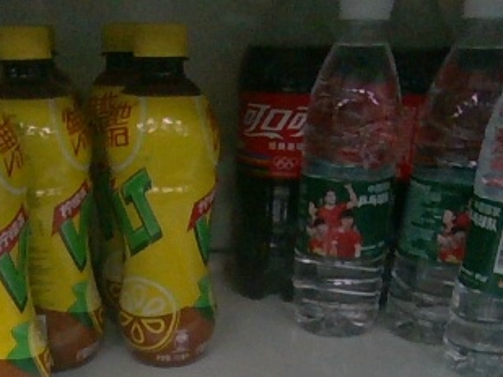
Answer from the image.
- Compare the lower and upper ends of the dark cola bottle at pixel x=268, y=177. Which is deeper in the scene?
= the lower end
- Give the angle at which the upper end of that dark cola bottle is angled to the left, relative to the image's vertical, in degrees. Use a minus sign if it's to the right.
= -5
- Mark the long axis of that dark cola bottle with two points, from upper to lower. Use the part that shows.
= x=281, y=42 and x=257, y=297
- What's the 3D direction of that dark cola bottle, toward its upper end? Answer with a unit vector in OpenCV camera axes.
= [0.07, -0.96, -0.28]
